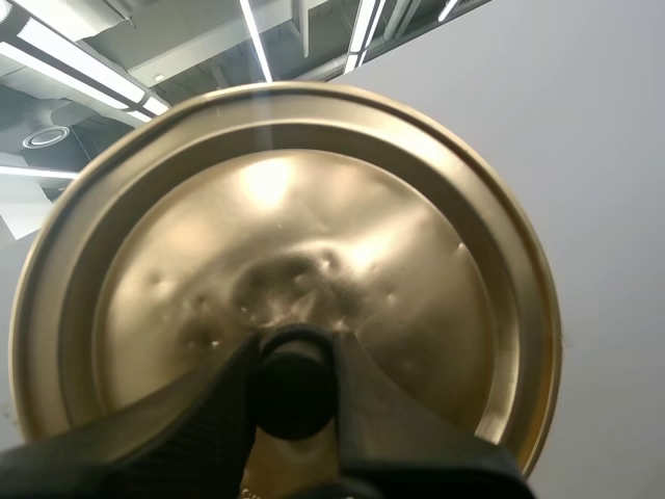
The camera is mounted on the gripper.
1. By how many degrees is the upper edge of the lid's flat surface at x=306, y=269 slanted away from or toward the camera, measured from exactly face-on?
toward by 3 degrees
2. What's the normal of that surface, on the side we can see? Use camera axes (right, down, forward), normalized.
x=0.04, y=0.01, z=-1.00
